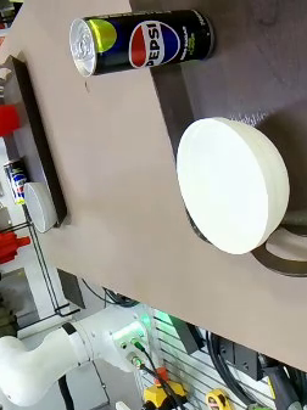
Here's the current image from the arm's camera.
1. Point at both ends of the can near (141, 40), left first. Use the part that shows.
(70, 50) and (213, 36)
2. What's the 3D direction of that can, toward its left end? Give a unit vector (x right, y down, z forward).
[-0.90, 0.23, -0.36]
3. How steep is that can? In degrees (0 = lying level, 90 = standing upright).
82 deg
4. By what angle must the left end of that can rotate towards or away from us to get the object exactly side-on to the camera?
turn it 24 deg away from us
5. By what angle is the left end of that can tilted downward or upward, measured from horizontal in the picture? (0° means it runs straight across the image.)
6 deg downward
